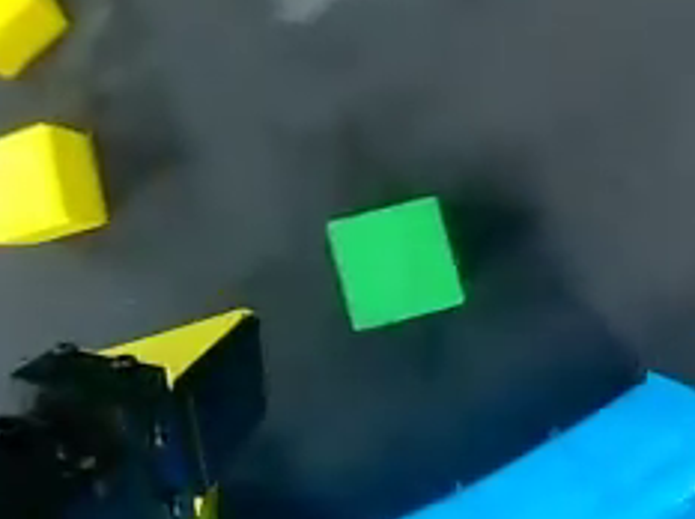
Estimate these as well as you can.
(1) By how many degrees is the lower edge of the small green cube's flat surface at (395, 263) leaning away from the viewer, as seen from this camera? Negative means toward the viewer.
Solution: 4
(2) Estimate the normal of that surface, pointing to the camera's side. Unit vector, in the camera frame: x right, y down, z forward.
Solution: [-0.09, 0.06, -0.99]
